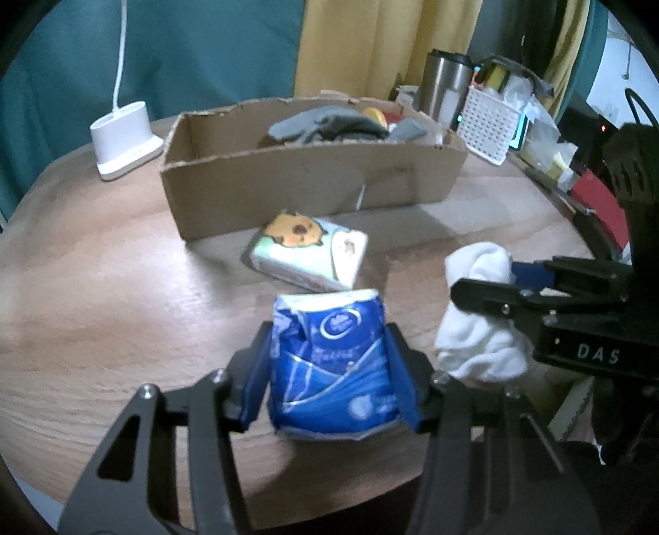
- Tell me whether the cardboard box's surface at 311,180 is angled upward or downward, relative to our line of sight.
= Downward.
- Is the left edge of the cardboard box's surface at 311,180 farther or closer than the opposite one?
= Closer.
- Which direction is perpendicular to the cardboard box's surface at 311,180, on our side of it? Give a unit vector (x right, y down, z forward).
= [0.34, 0.81, -0.48]
